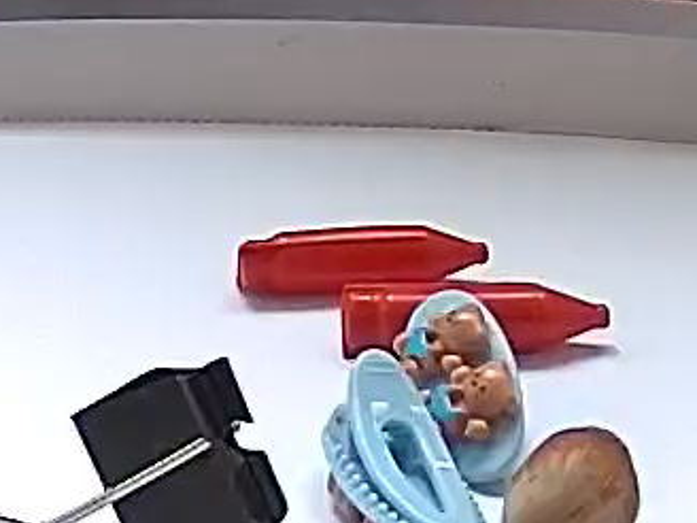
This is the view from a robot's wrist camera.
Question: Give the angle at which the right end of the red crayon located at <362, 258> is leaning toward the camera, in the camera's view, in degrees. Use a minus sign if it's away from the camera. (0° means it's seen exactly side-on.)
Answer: -10

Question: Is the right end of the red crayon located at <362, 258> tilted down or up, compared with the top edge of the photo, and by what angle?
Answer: up by 5 degrees

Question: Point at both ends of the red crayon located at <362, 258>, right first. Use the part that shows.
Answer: <487, 248> and <237, 270>

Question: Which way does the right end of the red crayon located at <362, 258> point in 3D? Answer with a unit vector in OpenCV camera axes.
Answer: (0.98, -0.09, 0.17)

